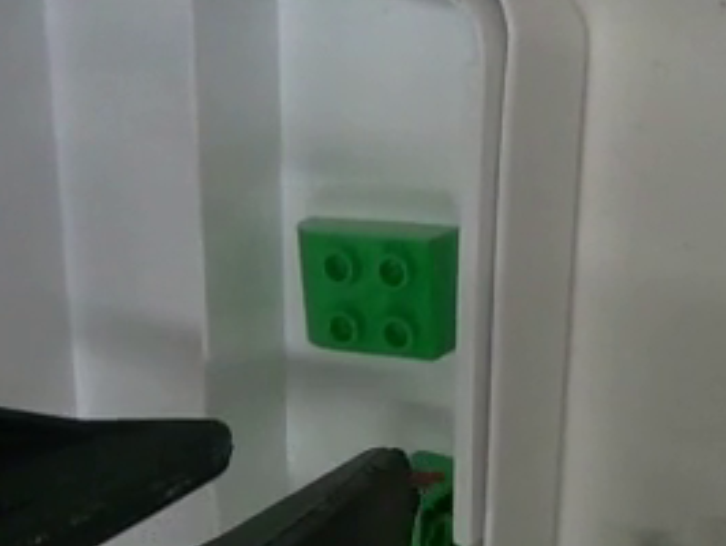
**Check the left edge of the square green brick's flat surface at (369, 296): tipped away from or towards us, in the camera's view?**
Away.

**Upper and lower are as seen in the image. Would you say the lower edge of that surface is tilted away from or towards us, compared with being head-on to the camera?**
Away.

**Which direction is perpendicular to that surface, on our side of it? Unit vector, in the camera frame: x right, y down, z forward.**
[-0.54, 0.18, -0.82]

